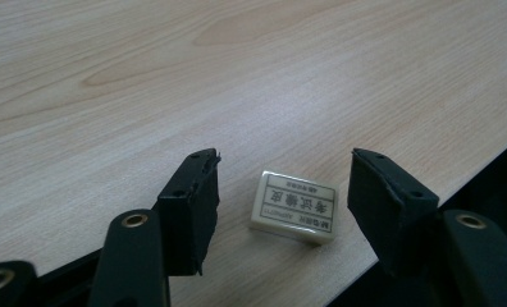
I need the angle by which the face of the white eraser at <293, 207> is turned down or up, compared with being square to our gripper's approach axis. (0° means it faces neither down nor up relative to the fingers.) up by 44°
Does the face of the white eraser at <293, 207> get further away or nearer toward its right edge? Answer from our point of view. further away
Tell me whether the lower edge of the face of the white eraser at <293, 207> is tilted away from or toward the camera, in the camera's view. toward
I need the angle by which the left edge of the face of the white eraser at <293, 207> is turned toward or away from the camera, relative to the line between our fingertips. toward by 8°
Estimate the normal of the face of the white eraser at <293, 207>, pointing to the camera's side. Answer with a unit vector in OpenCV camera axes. x=0.12, y=-0.44, z=-0.89
